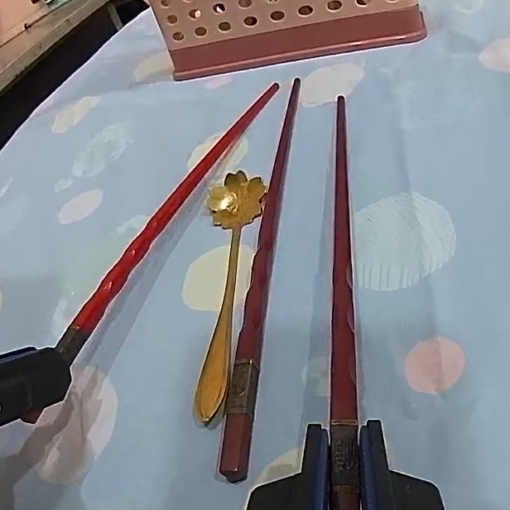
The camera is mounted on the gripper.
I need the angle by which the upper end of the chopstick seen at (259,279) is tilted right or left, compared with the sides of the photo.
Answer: 9 deg right
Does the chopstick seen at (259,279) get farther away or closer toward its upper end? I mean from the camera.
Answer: Farther away
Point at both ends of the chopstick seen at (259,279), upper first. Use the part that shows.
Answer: (298,78) and (231,482)
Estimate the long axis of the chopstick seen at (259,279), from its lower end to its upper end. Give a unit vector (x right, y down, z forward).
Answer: [0.13, -0.71, 0.69]
